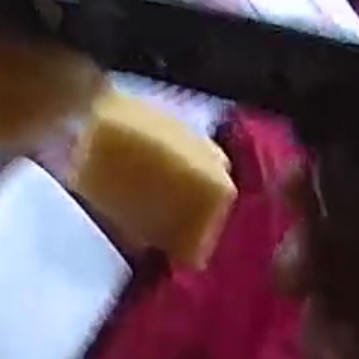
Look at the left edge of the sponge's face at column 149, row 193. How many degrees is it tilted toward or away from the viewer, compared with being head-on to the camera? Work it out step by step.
Normal (right, down, forward): x=-0.09, y=0.21, z=-0.97
Result: Away by 7 degrees

